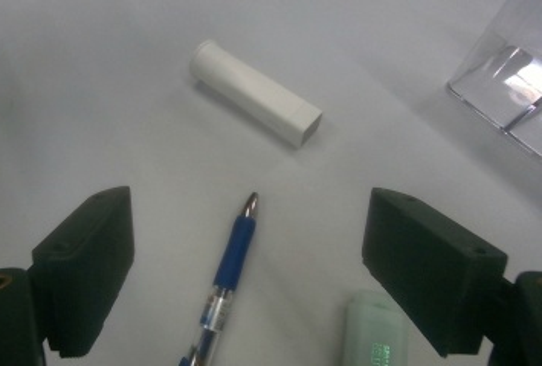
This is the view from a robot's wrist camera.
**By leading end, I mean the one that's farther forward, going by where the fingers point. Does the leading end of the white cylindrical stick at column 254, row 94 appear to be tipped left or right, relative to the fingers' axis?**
left

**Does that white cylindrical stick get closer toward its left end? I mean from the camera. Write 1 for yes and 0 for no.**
0

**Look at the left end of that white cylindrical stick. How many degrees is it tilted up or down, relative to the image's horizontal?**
up by 33°

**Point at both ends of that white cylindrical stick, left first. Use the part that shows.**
column 193, row 54 and column 313, row 132

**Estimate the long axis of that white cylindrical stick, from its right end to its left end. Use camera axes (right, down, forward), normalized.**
[-0.78, -0.59, 0.21]

